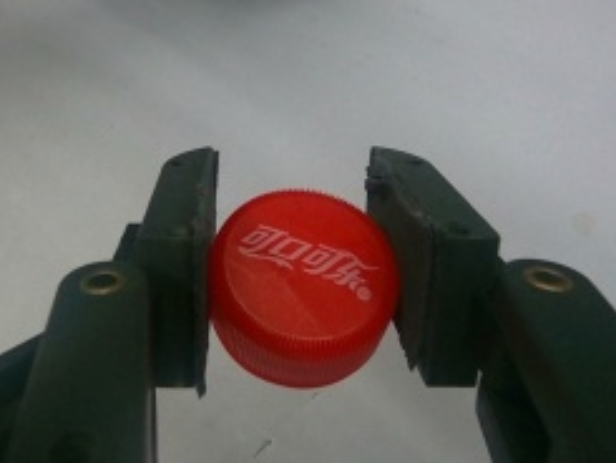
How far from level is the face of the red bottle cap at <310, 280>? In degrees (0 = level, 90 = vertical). 14°
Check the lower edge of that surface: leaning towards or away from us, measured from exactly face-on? Towards us
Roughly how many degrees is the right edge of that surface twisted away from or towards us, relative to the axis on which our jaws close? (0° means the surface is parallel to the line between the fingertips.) Away from us by 3°
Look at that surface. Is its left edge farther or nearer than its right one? Nearer
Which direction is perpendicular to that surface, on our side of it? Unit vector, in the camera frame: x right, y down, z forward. (0.16, -0.49, -0.86)
